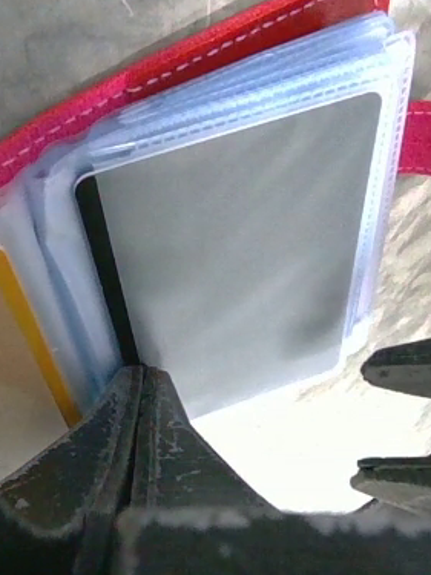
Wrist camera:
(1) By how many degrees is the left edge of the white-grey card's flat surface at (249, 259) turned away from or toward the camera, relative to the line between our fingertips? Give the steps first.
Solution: Normal (right, down, forward): (0.40, 0.67, -0.62)
Line between the fingertips: (1.00, 0.01, 0.06)
Result: Toward by 22°.
